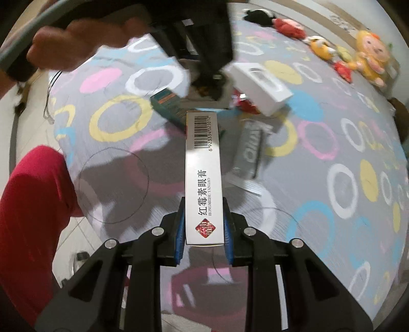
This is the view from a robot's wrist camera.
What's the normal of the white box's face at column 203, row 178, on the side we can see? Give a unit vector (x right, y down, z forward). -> (0.00, -0.38, -0.93)
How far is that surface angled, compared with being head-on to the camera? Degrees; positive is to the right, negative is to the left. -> -1
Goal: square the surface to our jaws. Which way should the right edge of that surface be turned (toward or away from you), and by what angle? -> 0 degrees
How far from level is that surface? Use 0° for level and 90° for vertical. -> 5 degrees
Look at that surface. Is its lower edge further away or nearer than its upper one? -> Nearer
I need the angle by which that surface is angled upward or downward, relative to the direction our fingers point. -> 38 degrees upward
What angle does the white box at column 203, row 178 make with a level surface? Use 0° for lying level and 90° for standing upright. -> 0 degrees
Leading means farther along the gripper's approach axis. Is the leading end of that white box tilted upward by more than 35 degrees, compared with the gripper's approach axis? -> Yes
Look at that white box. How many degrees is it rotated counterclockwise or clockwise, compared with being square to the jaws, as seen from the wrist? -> 1 degree counterclockwise
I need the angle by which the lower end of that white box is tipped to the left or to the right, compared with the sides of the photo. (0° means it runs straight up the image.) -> 1 degree to the right
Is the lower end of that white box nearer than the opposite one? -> Yes
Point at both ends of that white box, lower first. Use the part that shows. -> column 204, row 245 and column 202, row 111
